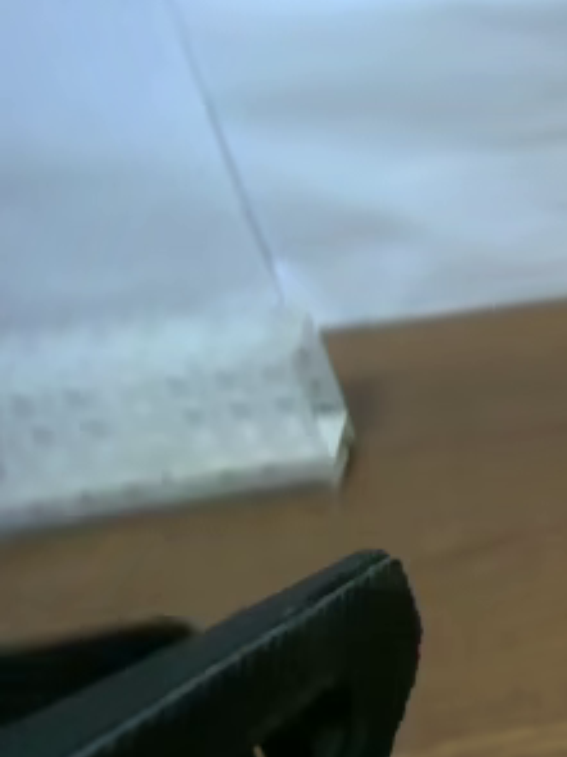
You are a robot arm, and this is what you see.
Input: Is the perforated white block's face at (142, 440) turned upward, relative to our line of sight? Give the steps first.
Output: Normal (right, down, forward): x=-0.25, y=0.51, z=-0.82
Result: no
